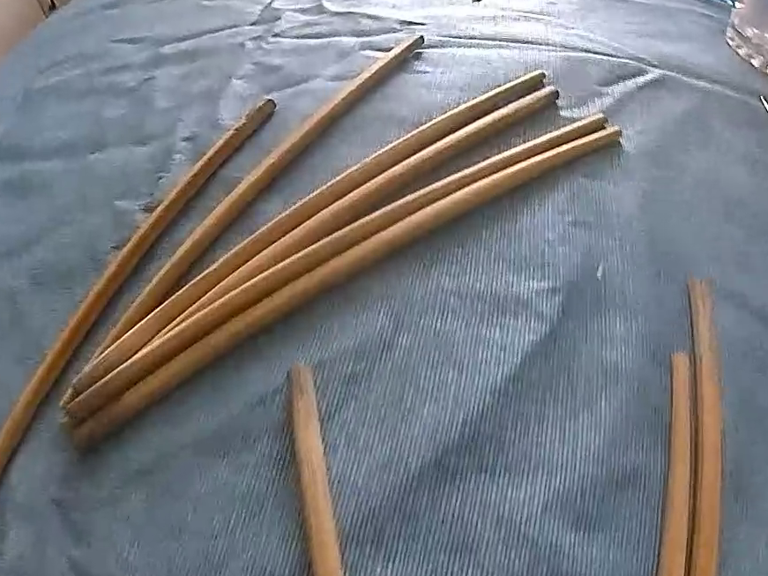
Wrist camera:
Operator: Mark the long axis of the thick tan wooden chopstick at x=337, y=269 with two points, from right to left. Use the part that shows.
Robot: x=618, y=131 and x=75, y=445
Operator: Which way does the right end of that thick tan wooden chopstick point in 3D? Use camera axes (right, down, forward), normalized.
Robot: x=0.81, y=-0.49, z=0.32
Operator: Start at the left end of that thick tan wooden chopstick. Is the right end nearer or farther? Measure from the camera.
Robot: Farther
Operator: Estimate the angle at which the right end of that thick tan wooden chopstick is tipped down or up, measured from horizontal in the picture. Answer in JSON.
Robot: {"direction": "up", "degrees": 30}
